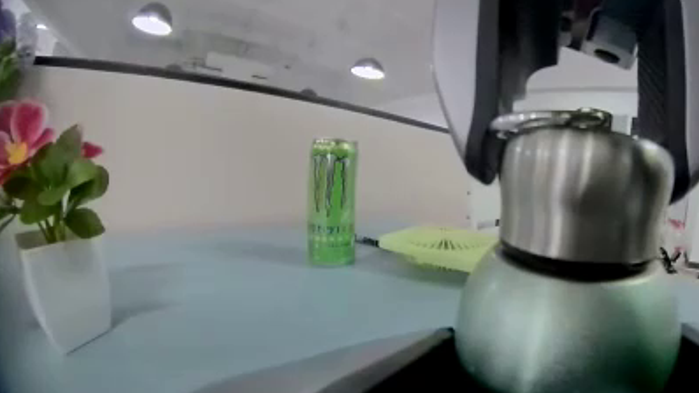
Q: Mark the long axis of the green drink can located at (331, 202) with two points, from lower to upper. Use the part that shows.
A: (331, 266) and (336, 138)
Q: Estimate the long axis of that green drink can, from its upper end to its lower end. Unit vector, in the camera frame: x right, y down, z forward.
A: x=-0.05, y=0.99, z=0.16
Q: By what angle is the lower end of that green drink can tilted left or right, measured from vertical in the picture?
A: 2° left.
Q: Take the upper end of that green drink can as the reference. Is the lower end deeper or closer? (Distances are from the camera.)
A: Deeper.
